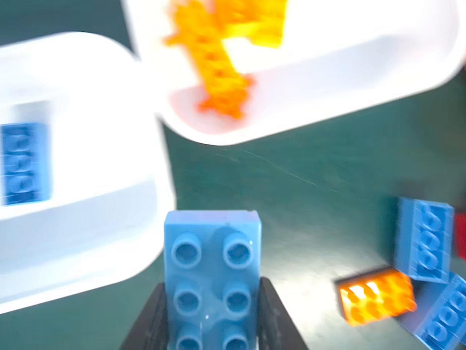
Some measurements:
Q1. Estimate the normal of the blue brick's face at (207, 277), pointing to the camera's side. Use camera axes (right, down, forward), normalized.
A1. (0.07, 0.26, -0.96)

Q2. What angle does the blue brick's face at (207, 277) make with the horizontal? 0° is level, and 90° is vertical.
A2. 10°

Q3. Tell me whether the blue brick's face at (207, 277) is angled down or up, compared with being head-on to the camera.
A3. down

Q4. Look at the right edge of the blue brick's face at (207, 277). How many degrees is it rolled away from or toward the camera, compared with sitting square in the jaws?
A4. toward the camera by 1°

